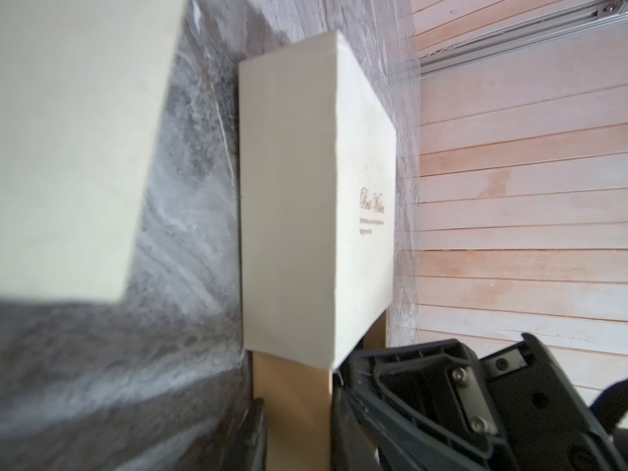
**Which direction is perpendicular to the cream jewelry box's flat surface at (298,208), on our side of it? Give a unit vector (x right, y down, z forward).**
(-0.42, -0.01, -0.91)

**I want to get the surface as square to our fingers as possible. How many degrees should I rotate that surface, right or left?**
turn it 30 deg right

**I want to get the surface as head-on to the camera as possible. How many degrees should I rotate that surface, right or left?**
turn it 28 deg right

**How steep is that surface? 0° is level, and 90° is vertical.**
89 deg

